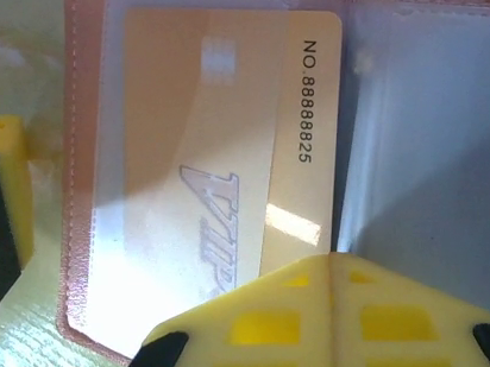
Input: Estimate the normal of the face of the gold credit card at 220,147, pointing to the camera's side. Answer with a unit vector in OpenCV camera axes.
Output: [-0.52, 0.24, -0.82]
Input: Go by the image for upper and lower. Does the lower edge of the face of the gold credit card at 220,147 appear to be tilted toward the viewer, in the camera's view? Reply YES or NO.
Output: NO
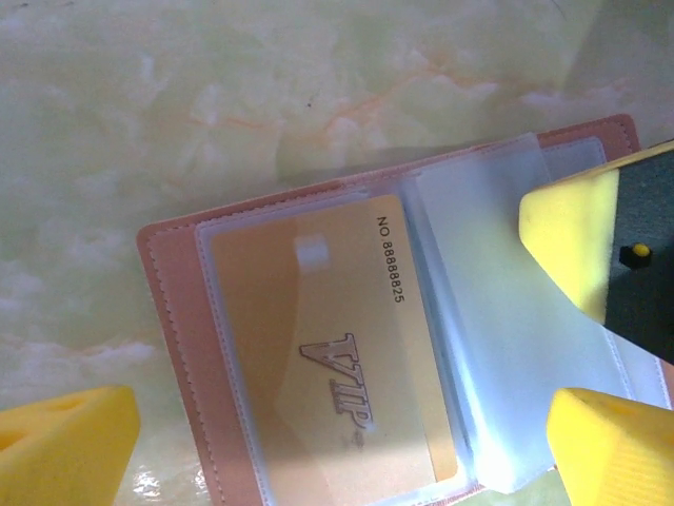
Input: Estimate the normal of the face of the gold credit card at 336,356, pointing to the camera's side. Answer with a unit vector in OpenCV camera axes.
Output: [0.11, 0.05, -0.99]
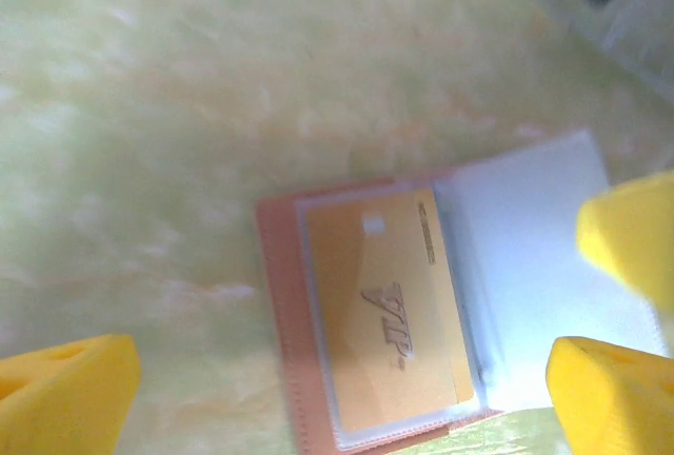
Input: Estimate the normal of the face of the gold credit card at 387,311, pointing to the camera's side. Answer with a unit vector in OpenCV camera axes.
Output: [0.13, -0.06, -0.99]
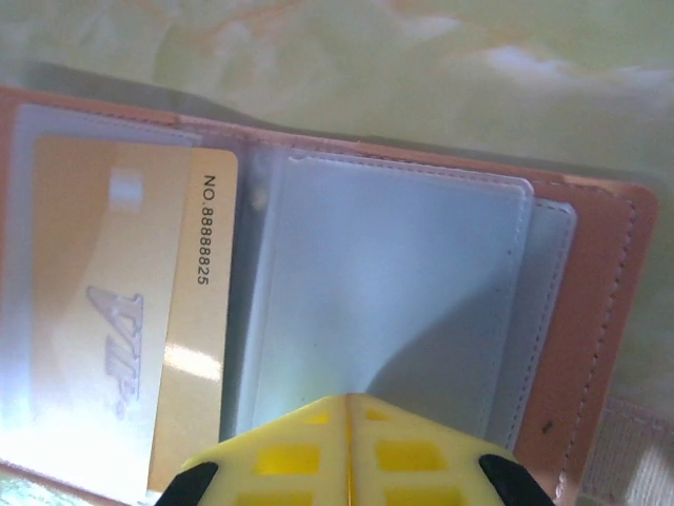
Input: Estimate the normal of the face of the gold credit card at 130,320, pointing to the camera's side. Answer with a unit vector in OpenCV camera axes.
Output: [-0.24, 0.11, -0.96]
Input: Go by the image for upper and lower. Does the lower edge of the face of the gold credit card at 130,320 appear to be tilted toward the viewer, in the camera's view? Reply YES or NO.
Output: NO
